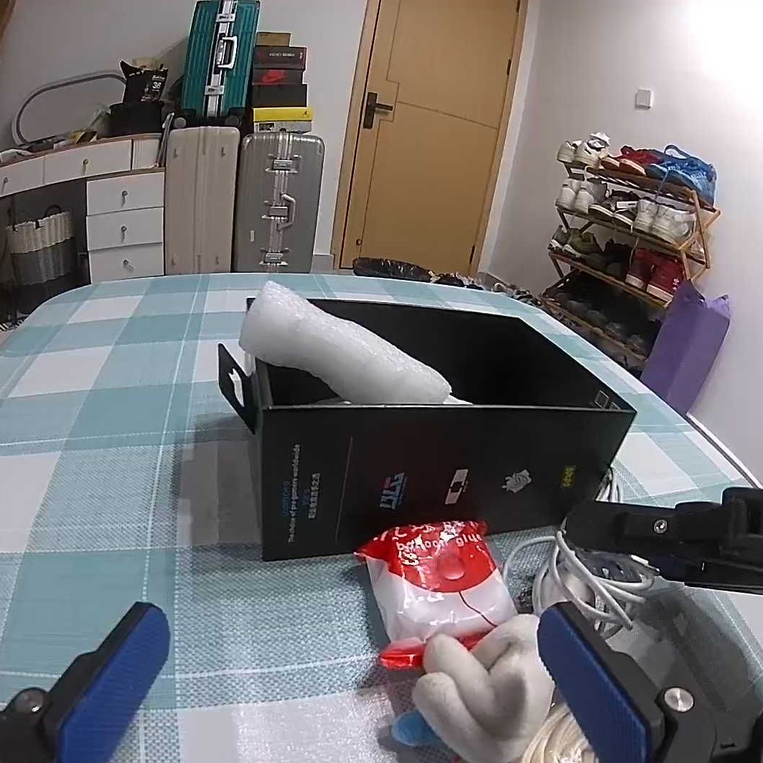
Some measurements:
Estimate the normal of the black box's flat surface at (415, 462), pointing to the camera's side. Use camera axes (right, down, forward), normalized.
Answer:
(0.27, 0.46, -0.85)
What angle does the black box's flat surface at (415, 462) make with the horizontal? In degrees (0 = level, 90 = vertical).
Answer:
89 degrees
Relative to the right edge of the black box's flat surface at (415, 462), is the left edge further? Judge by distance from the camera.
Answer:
No
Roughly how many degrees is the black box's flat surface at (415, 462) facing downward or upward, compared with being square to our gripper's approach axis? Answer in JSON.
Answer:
{"direction": "down", "degrees": 25}
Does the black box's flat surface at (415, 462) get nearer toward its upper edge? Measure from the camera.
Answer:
Yes
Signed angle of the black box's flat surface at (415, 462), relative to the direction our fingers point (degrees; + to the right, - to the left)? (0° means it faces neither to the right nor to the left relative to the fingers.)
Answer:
14
